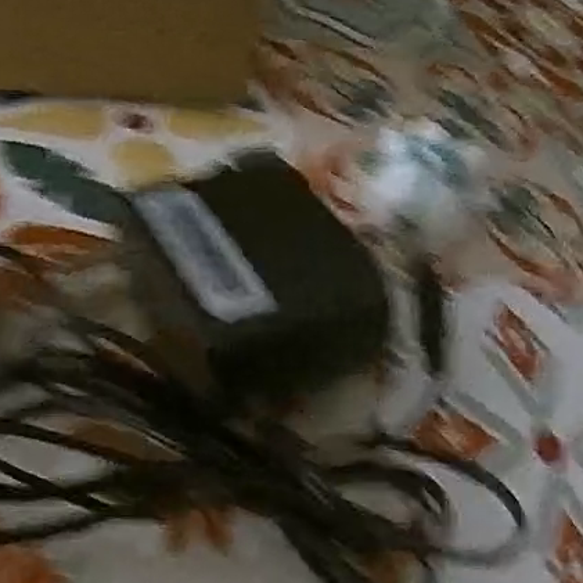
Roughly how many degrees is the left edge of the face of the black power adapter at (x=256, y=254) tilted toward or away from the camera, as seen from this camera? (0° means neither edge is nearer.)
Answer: Toward by 7°
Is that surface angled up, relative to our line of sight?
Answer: Yep
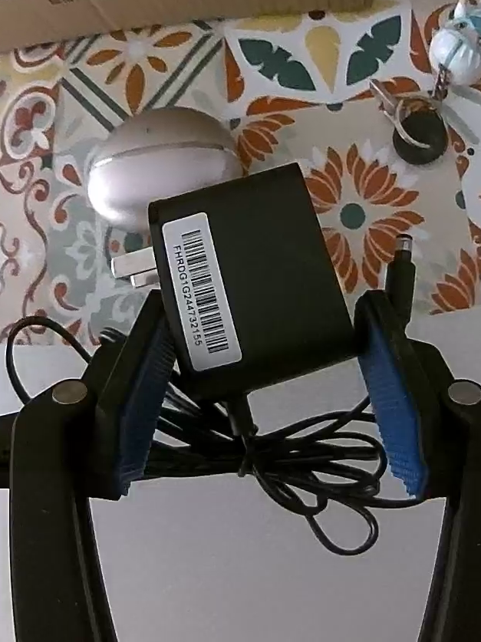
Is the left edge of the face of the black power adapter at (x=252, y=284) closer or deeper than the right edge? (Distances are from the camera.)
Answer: Deeper
